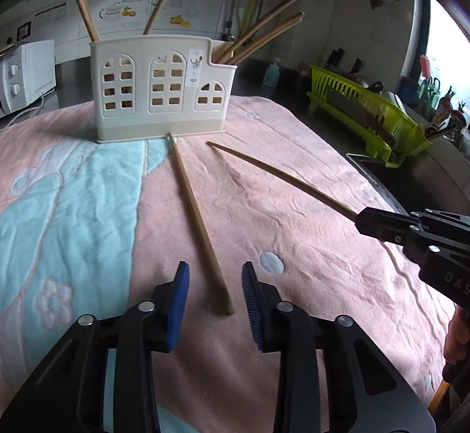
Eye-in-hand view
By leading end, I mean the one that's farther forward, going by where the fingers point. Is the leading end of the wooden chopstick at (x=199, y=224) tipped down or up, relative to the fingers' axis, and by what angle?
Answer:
Up by 36 deg.
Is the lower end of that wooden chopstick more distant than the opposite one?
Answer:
No.
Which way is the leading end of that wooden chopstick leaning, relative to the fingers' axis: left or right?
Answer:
Left.
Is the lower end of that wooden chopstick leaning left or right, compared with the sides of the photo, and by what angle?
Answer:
Right by 19 deg.
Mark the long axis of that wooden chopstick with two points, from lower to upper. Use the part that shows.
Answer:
(x=231, y=314) and (x=169, y=133)
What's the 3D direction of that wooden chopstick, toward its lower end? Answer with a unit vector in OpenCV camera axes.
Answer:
(0.36, 0.75, -0.56)
